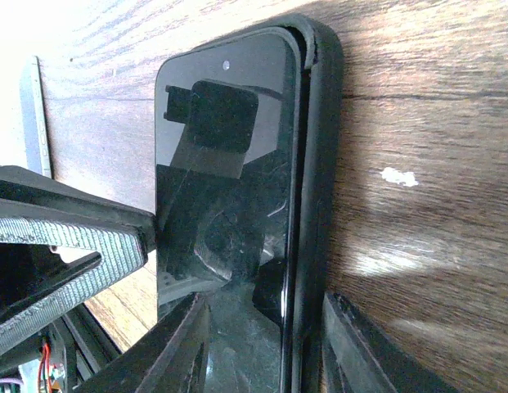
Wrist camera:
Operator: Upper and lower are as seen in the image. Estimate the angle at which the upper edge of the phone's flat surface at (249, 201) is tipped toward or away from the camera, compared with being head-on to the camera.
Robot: 7° toward
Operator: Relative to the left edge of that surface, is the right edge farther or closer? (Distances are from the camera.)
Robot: Closer
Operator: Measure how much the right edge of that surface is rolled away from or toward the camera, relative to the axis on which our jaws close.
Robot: 43° toward
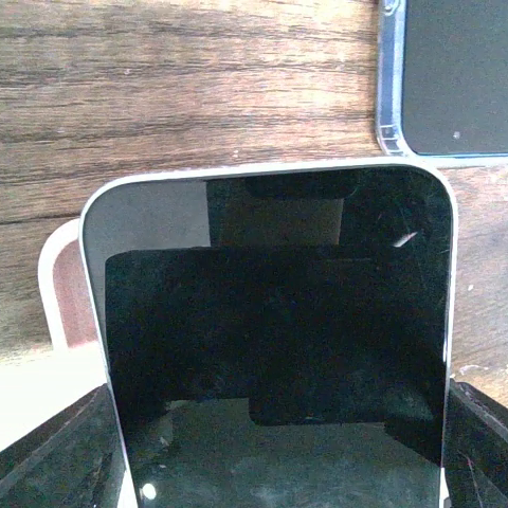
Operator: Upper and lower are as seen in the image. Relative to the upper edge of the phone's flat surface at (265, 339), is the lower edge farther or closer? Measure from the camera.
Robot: Farther
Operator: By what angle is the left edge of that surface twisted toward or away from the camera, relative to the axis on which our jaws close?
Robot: 1° away
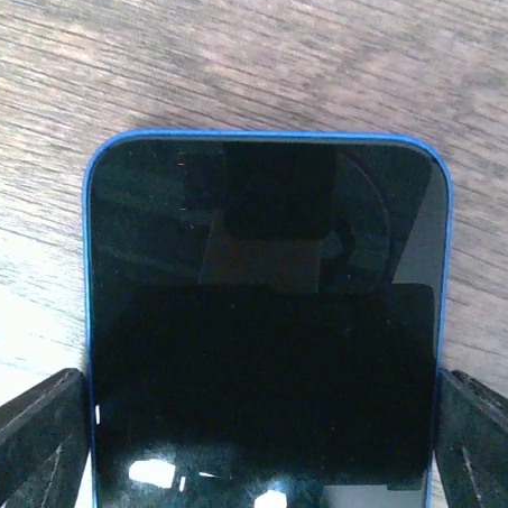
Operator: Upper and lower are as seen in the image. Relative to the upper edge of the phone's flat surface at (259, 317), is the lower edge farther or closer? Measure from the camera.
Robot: Farther
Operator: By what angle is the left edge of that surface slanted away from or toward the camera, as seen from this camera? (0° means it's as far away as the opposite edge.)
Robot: 1° toward
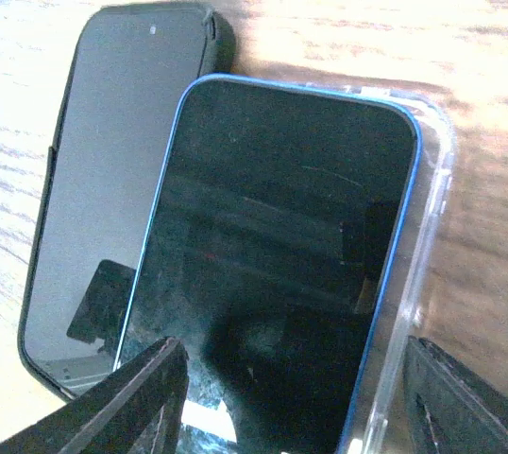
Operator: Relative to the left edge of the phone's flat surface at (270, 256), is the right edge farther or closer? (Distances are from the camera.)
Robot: Closer
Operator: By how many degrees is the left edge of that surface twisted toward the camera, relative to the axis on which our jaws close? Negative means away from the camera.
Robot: -20
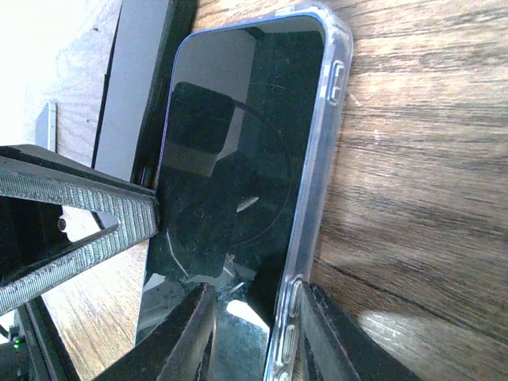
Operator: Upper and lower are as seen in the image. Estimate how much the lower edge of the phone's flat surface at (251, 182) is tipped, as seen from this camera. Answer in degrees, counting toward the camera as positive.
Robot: 4
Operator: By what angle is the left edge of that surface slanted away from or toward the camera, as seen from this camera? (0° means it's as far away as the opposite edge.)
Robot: 40° away
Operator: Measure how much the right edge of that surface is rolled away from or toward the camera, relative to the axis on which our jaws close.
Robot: 38° toward
